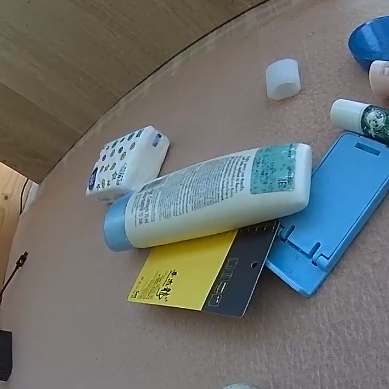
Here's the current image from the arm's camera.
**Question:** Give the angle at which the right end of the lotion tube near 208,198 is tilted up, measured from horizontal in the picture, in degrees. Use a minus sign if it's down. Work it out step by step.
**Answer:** Ends: right 317,172; left 102,234
Result: 16

